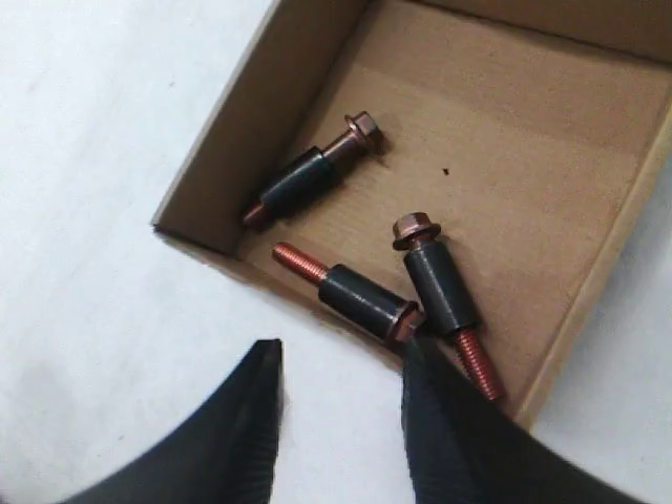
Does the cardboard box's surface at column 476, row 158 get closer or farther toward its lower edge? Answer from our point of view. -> Closer.
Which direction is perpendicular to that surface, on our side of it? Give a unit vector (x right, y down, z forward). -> x=-0.35, y=-0.18, z=-0.92
